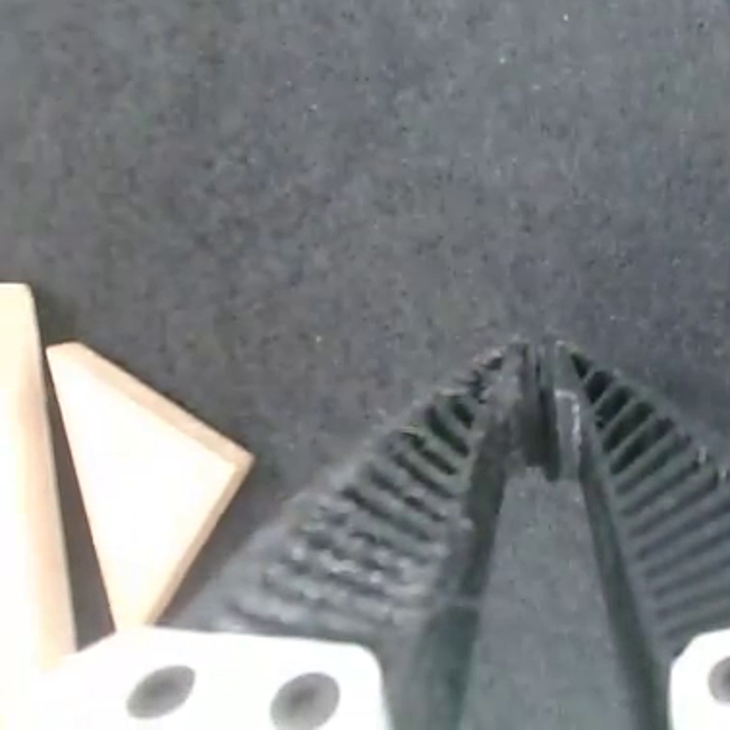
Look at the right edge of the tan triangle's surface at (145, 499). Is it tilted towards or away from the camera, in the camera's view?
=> Towards the camera
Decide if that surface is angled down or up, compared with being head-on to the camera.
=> Down
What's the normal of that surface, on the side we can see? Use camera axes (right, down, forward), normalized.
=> (-0.31, 0.22, -0.92)
